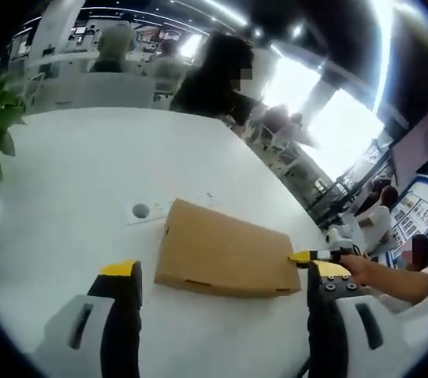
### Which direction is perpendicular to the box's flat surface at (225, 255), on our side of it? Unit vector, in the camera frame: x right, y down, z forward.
[0.42, -0.65, -0.63]

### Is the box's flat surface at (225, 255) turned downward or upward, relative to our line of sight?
up

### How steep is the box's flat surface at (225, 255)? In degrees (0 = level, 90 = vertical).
1°

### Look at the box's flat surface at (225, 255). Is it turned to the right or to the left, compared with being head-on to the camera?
right

